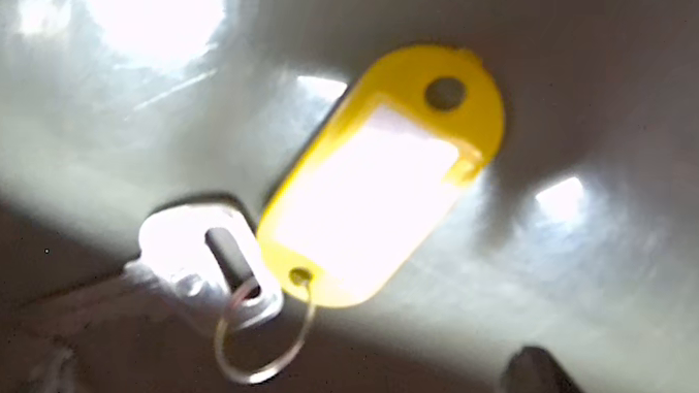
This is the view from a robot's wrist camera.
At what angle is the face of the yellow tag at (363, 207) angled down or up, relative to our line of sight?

Down by 37 degrees.

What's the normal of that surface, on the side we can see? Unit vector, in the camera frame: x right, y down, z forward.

x=-0.11, y=0.59, z=-0.80

